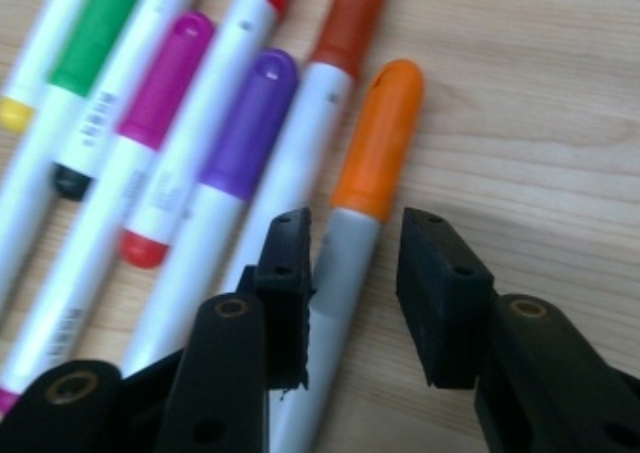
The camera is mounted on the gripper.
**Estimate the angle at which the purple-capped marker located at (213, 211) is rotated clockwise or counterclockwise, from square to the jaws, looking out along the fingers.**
CW by 24°.

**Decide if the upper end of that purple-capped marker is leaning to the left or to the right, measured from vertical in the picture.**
Right.

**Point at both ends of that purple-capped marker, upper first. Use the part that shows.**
(283, 52) and (140, 379)

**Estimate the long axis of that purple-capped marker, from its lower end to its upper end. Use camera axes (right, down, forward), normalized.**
(0.39, -0.92, 0.06)

